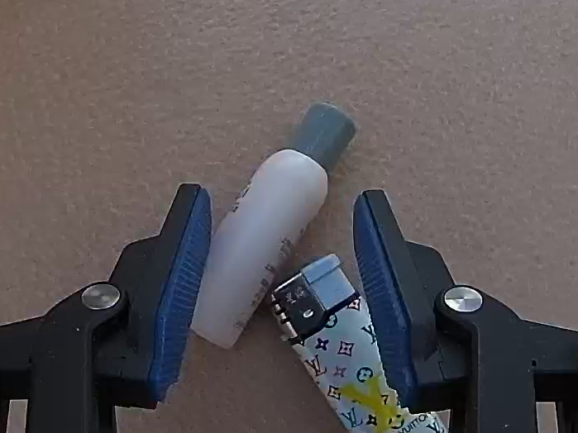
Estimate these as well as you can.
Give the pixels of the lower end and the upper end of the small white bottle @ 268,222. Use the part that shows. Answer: 198,334 and 337,108
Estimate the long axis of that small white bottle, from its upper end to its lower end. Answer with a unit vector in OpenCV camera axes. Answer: x=-0.49, y=0.83, z=-0.27
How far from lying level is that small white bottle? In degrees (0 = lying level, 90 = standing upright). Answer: 3 degrees
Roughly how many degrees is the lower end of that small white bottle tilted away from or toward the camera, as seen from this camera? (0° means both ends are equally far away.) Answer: toward by 15 degrees
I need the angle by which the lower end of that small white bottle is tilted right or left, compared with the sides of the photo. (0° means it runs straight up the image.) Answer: left by 32 degrees
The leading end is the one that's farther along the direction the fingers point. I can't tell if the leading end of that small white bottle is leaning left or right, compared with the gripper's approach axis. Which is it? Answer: right
